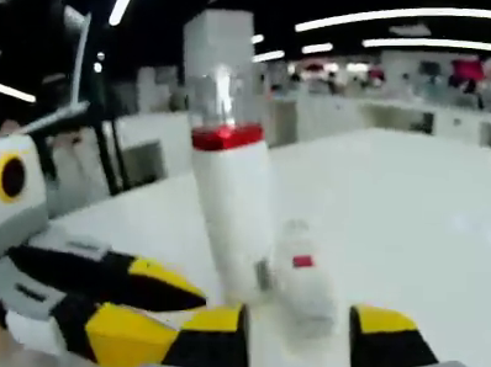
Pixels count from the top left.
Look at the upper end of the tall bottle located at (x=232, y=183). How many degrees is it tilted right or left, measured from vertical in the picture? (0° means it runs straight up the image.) left by 8 deg
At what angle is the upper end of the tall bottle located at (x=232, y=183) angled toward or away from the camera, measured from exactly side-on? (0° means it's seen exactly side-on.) toward by 17 deg
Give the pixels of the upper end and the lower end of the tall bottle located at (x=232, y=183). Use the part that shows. (x=220, y=64) and (x=254, y=302)
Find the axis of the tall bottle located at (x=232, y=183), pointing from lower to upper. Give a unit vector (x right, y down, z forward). x=-0.13, y=-0.96, z=-0.24
